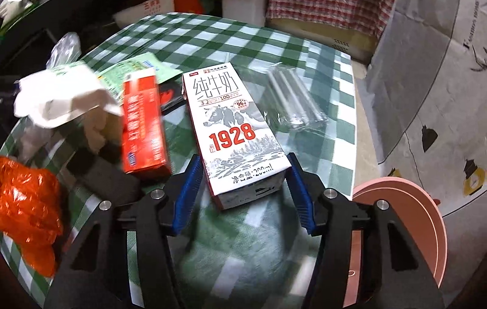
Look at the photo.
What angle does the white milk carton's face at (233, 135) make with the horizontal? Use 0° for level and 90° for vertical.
4 deg

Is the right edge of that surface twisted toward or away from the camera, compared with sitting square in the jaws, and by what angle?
1 deg toward the camera

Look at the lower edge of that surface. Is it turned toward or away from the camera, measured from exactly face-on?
toward the camera

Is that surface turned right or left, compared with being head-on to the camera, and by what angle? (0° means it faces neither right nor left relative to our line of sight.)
3 deg left

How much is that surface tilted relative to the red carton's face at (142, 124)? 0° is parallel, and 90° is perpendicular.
12 deg

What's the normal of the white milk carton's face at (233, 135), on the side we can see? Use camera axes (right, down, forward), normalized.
(-0.01, -0.50, -0.87)

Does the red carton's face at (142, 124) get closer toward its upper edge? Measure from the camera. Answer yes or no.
no

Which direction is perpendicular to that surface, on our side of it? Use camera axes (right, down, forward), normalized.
(0.19, -0.41, -0.89)

